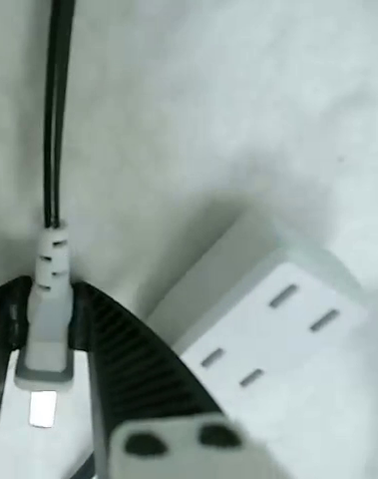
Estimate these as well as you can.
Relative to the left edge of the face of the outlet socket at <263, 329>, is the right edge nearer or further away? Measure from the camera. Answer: further away
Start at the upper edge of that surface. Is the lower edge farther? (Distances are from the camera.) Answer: yes
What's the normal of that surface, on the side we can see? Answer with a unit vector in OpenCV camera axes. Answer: (0.24, 0.49, -0.84)
